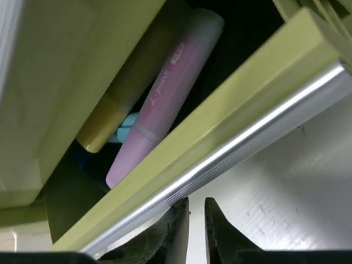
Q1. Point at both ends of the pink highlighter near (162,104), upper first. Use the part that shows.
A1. (215,13) and (112,188)

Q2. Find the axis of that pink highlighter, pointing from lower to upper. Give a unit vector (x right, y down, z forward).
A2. x=0.52, y=-0.83, z=-0.20

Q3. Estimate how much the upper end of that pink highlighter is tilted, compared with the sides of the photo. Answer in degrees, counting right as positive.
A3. 31

